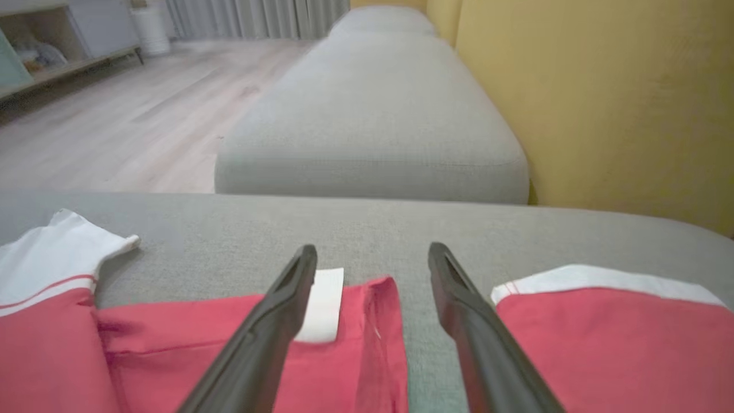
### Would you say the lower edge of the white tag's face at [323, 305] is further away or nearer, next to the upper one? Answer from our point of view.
nearer

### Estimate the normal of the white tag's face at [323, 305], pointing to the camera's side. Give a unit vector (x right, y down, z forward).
[0.05, -0.89, -0.45]

